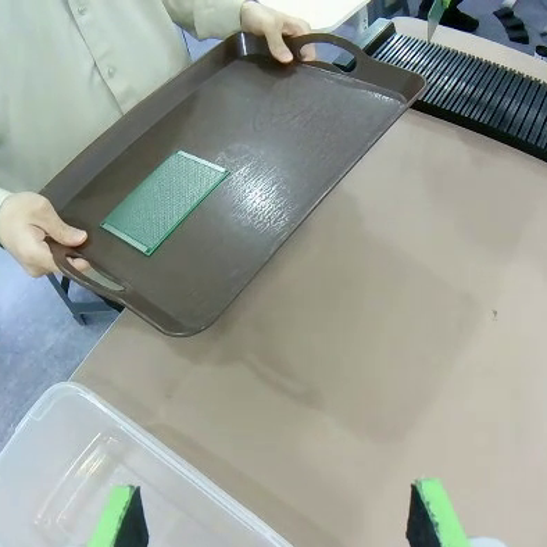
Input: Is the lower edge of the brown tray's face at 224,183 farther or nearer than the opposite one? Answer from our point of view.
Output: nearer
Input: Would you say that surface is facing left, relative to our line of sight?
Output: yes
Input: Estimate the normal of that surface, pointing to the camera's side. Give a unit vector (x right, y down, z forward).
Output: x=-0.17, y=-0.55, z=-0.82
